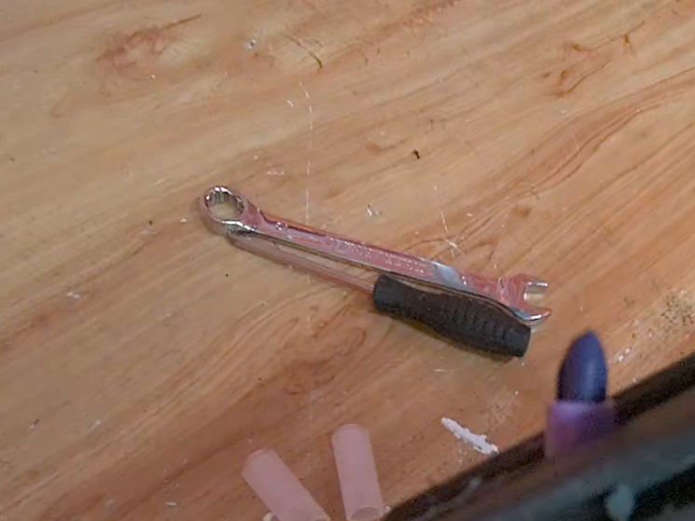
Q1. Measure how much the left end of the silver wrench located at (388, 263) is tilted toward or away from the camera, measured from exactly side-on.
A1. 8° away.

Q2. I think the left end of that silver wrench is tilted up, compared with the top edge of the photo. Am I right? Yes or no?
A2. Yes.

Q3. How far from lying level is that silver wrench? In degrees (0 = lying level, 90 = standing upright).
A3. 0°.

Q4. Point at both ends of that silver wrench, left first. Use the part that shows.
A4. (200, 218) and (551, 302)

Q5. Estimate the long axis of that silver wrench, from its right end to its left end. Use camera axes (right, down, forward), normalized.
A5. [-0.97, -0.16, 0.18]

